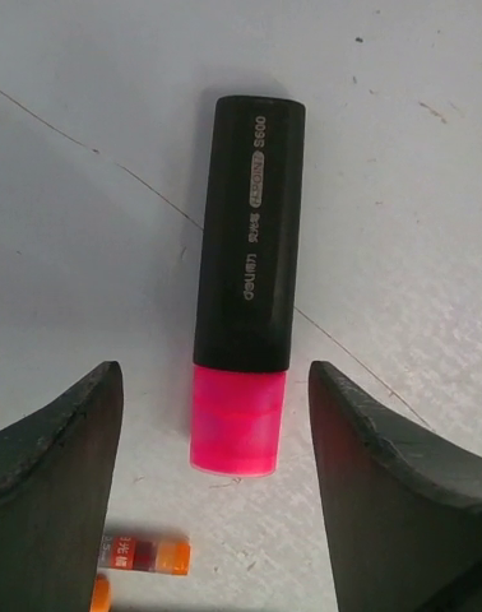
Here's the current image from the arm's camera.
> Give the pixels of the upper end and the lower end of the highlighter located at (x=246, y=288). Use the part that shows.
(x=260, y=97) and (x=231, y=475)
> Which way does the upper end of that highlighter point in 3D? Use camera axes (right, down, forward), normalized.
[0.07, -0.99, -0.15]
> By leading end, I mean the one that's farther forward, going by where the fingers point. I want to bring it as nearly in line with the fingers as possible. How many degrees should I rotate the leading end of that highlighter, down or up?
Turn it down by 49°
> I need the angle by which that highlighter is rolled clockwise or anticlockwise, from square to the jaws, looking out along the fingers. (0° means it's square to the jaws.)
Clockwise by 5°
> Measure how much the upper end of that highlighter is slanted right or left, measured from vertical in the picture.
Right by 4°
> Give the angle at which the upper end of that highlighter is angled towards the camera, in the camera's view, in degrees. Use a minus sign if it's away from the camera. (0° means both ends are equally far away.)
8
